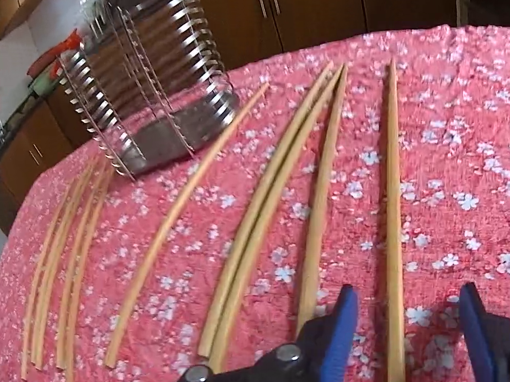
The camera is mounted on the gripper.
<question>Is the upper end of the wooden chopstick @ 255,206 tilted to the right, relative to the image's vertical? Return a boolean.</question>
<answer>true</answer>
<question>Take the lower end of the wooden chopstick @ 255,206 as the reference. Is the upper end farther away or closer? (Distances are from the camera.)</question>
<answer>farther away</answer>
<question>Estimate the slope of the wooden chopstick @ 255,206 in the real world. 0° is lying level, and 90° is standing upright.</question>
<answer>0°</answer>
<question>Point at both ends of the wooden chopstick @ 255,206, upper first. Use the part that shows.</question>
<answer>330,65 and 203,356</answer>
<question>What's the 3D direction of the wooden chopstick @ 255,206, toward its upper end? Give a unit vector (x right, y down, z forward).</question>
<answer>[0.36, -0.74, 0.57]</answer>
